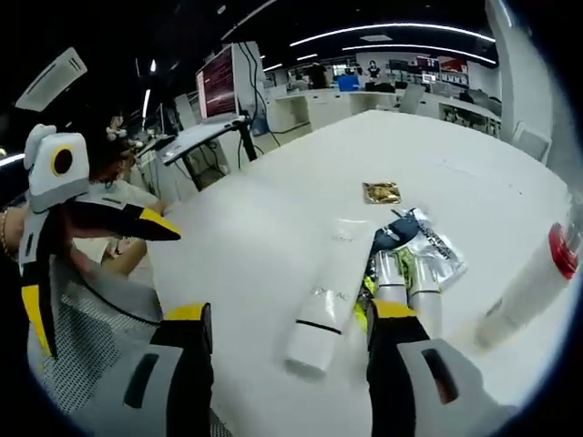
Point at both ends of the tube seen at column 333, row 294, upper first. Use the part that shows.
column 357, row 218 and column 302, row 366

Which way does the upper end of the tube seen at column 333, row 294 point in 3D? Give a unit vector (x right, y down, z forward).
(0.42, -0.57, 0.71)

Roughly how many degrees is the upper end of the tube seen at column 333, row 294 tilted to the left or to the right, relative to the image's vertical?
21 deg to the right

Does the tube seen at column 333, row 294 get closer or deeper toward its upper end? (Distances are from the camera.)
deeper

